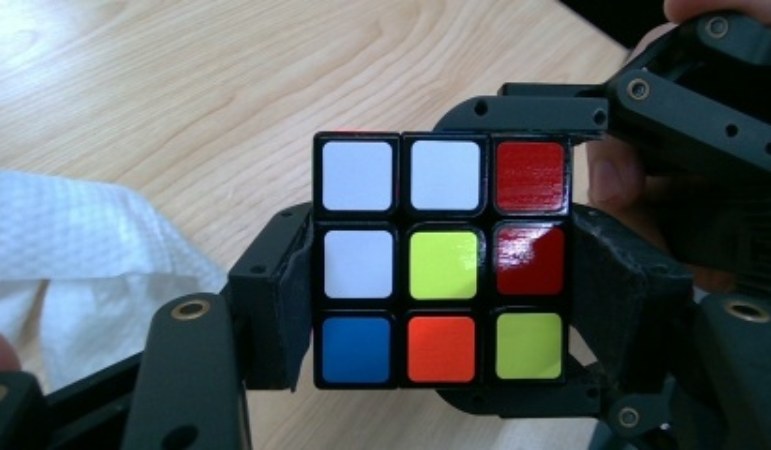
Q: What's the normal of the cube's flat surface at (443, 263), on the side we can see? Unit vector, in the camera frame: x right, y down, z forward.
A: (-0.10, 0.00, -1.00)
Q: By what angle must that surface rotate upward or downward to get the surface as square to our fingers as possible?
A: turn it 18° downward
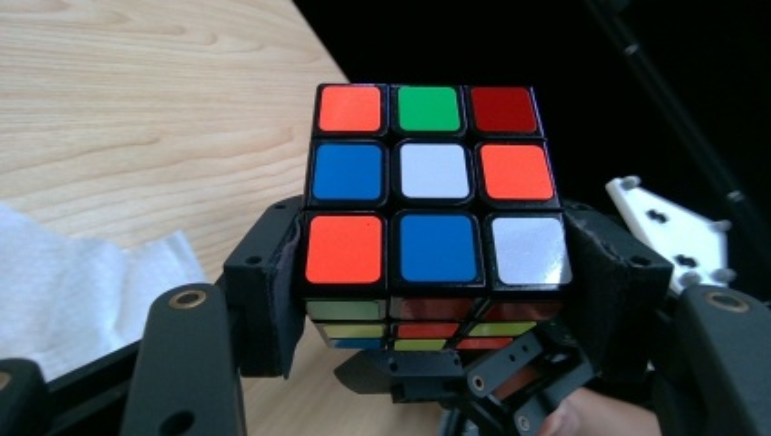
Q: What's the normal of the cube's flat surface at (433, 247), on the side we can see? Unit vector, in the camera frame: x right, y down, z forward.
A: (0.01, -0.46, -0.89)
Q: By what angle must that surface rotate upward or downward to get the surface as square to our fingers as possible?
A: turn it 45° downward
